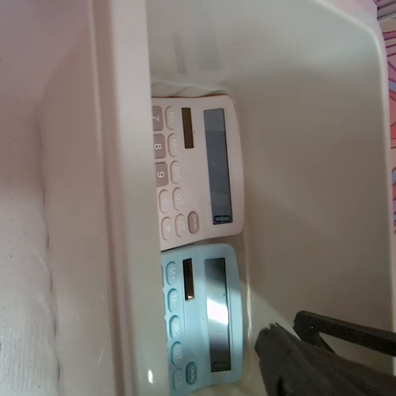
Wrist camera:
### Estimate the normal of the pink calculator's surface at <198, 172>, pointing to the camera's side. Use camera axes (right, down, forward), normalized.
(0.65, 0.03, -0.76)

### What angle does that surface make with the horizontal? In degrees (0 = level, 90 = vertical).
7°

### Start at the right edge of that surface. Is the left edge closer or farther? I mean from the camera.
closer

